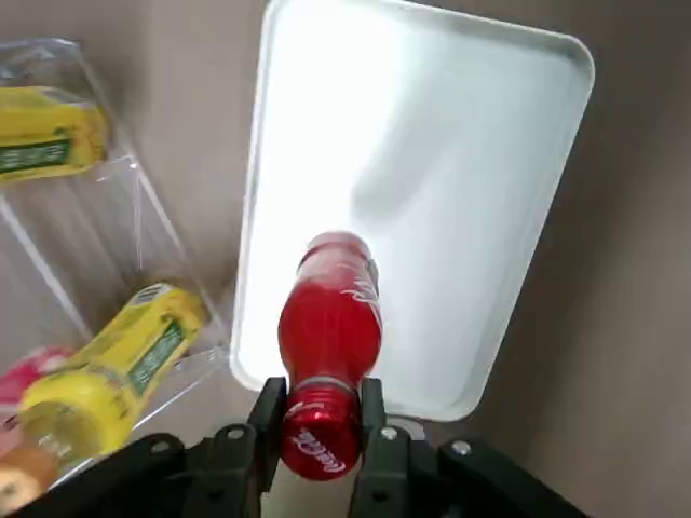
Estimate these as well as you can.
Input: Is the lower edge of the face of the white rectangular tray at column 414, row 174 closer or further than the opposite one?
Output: further
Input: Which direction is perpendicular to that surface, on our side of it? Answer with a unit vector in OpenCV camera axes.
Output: x=-0.04, y=0.34, z=-0.94
